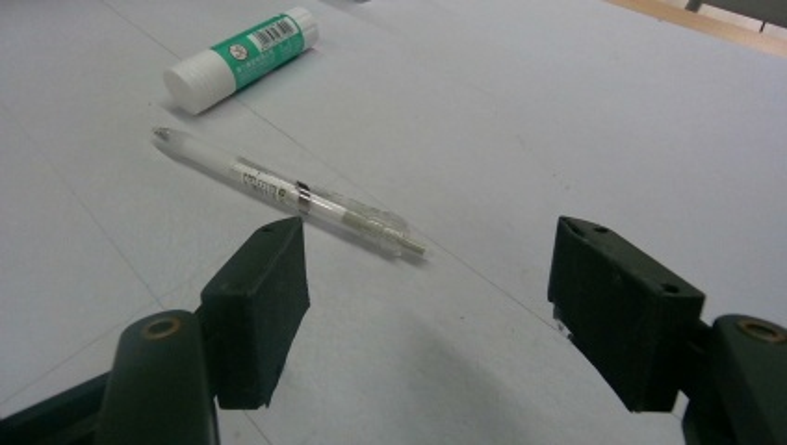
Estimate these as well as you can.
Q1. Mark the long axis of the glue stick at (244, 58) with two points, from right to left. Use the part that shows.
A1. (316, 22) and (170, 95)

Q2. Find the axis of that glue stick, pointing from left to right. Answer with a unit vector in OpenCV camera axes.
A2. (0.57, -0.61, 0.55)

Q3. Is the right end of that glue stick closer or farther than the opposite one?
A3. Farther.

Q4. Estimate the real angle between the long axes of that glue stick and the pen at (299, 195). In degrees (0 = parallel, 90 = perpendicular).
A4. 81°.

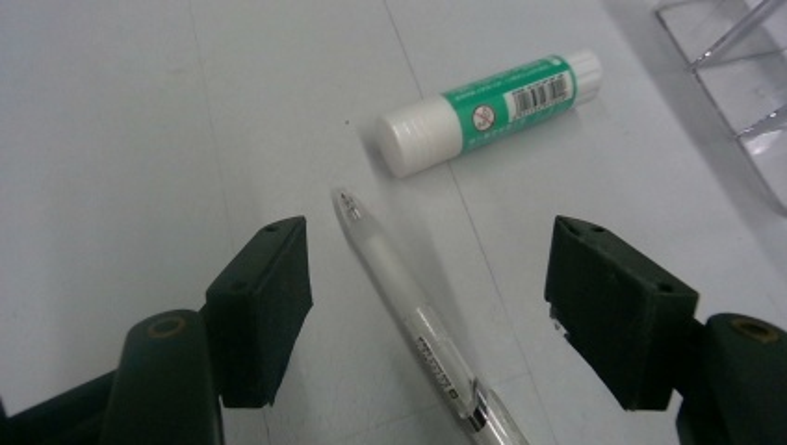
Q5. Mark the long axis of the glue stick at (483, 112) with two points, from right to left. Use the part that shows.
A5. (600, 65) and (382, 152)

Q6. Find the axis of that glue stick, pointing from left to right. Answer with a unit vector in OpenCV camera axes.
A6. (0.89, -0.40, 0.21)

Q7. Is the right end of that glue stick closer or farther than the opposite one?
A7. Farther.

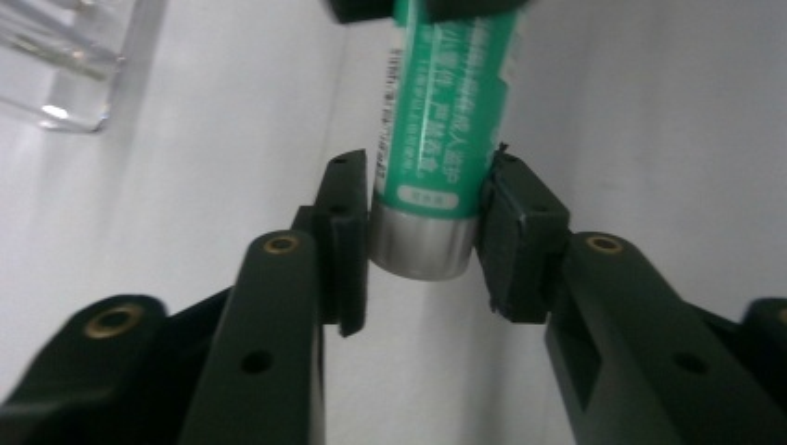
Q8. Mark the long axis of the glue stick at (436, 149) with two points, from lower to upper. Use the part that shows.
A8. (415, 278) and (459, 4)

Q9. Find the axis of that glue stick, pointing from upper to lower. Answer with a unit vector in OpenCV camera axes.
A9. (-0.12, 0.94, 0.33)

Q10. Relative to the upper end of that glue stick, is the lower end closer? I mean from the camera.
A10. No.

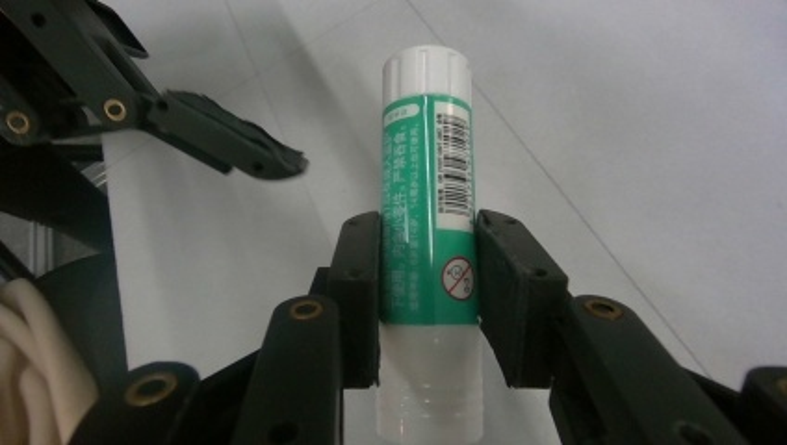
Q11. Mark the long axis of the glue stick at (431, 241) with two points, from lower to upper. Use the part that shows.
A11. (435, 444) and (427, 46)

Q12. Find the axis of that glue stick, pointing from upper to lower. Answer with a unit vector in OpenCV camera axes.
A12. (0.01, 0.99, -0.14)

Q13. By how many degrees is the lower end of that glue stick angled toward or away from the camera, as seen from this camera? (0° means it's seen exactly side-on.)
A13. Toward the camera by 7°.

